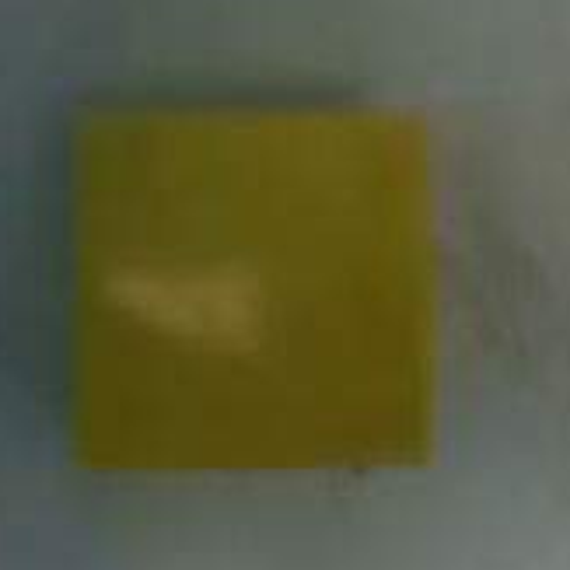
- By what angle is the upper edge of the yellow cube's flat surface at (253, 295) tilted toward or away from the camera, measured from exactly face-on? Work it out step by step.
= Normal (right, down, forward): x=0.10, y=0.01, z=-0.99
Result: 1 degree toward.
